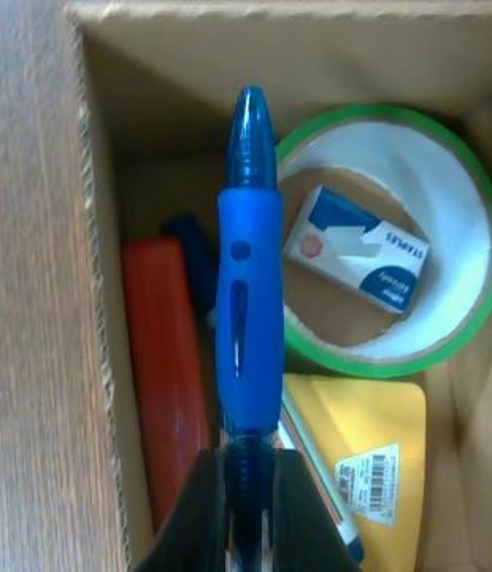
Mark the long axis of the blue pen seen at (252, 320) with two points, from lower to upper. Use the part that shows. (249, 569) and (254, 86)
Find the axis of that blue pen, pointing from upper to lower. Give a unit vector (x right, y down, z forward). x=-0.01, y=1.00, z=0.01
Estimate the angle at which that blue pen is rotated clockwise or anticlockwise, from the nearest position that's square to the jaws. 0°
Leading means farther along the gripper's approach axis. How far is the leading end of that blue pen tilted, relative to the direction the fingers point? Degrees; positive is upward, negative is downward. 66
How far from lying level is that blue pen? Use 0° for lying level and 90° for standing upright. 4°
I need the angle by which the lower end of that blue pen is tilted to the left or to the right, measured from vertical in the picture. Left by 1°
